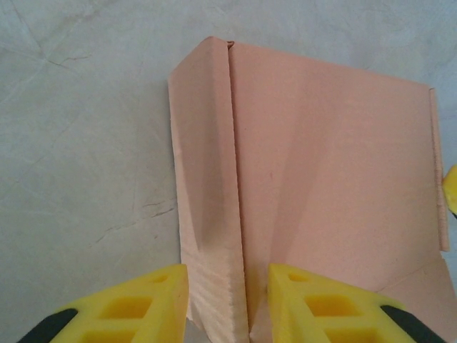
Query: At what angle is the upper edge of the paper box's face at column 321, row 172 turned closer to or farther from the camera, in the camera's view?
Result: 3° farther
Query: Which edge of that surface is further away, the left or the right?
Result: right
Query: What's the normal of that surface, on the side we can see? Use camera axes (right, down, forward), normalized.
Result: (0.54, -0.03, -0.84)
